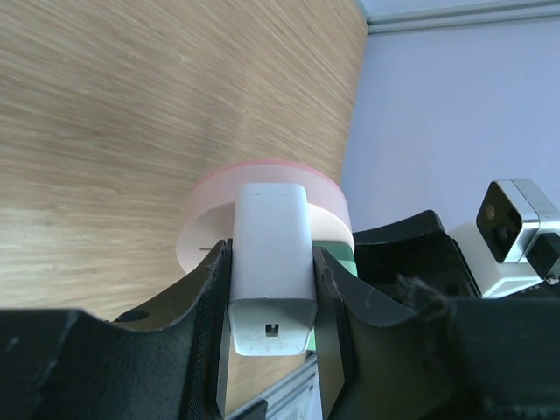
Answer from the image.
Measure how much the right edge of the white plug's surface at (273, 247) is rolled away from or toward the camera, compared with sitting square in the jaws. 2 deg away
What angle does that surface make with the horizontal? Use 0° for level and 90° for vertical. 73 deg
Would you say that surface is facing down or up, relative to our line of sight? up
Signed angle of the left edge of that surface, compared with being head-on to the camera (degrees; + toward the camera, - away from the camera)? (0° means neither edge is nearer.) 3
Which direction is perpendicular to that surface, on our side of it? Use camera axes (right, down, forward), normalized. [0.05, -0.70, -0.71]
